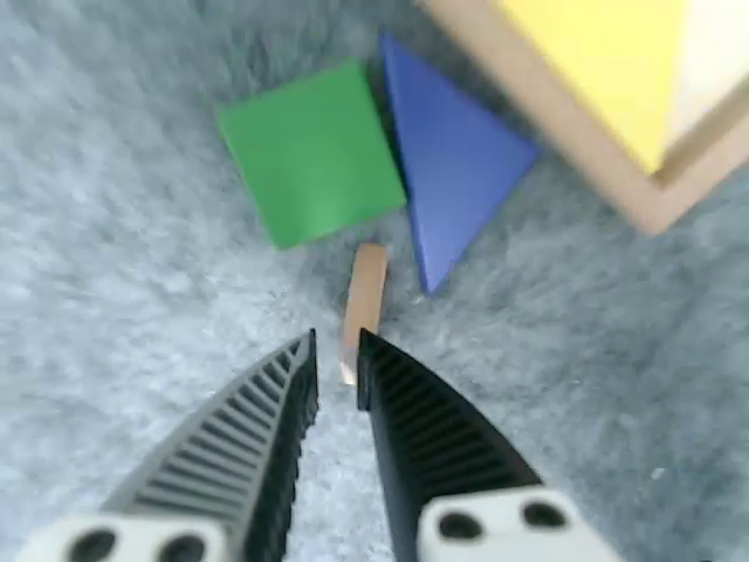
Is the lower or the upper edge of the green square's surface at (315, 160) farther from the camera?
the lower edge
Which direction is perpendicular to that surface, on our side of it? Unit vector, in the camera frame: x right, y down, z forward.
(0.05, 0.41, -0.91)
